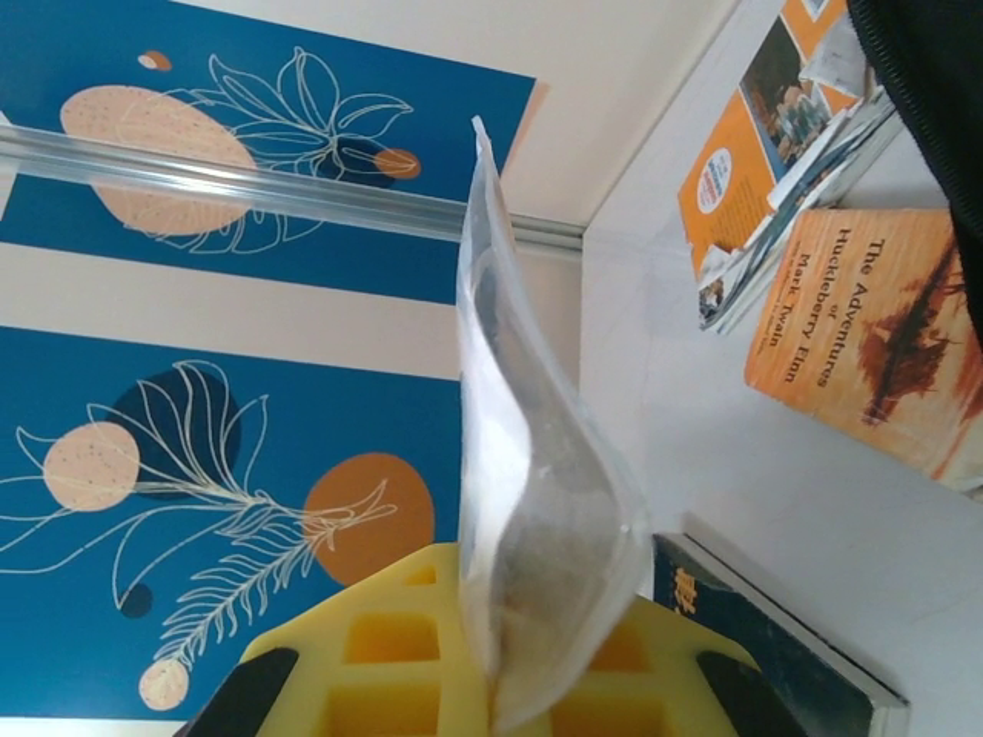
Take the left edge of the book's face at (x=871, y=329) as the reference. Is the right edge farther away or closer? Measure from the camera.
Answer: Closer
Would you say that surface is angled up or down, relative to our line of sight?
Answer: Up
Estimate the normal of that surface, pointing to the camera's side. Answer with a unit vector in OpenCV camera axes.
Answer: [-0.96, -0.22, -0.18]
